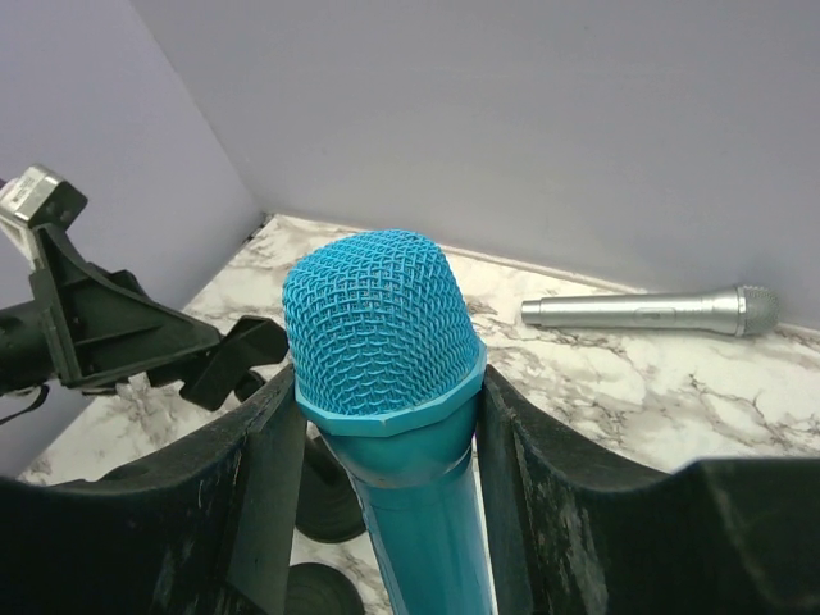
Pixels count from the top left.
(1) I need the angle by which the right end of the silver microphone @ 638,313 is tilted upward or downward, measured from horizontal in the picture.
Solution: 0°
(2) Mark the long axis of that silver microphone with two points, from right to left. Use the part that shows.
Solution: 778,312 and 522,313
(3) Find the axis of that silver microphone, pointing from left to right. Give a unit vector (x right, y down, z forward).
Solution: [0.91, -0.01, -0.41]
